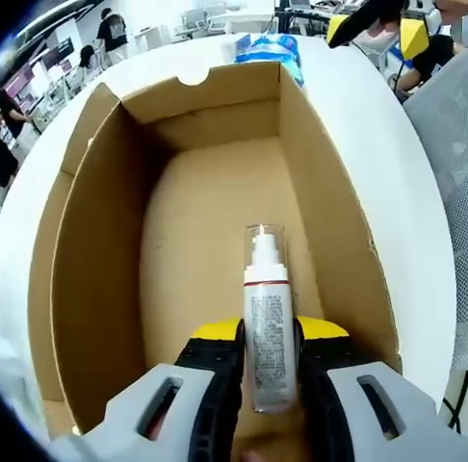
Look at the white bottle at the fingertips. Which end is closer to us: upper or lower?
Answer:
the lower end
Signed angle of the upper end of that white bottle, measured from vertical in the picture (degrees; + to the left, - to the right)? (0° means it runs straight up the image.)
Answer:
2
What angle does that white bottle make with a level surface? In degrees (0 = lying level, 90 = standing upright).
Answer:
10°
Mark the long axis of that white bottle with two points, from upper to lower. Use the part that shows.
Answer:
[266, 225] and [273, 412]
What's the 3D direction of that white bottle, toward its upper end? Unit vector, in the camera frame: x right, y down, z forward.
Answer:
[0.06, -0.83, 0.55]
